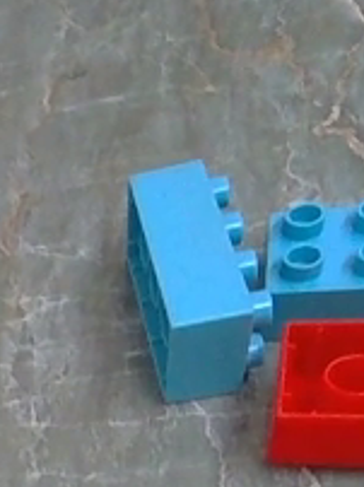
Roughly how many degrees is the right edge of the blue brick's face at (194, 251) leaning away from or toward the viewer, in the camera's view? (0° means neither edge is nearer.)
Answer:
away from the viewer by 1 deg
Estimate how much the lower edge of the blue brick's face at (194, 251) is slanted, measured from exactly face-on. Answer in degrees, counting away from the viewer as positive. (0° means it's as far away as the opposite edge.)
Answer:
-48
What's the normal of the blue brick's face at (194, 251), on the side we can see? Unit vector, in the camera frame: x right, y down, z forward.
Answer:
x=0.00, y=-0.75, z=-0.67
